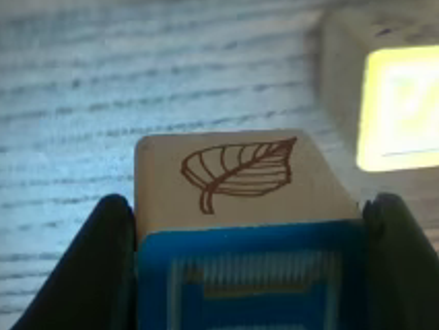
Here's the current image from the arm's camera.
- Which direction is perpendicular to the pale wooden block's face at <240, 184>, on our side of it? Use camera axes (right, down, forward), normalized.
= (-0.01, -0.92, -0.39)
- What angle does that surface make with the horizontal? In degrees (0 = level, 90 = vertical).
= 83 deg.
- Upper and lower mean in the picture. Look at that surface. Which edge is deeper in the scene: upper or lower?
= The upper edge.
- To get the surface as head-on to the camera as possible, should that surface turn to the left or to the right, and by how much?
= 0 deg.
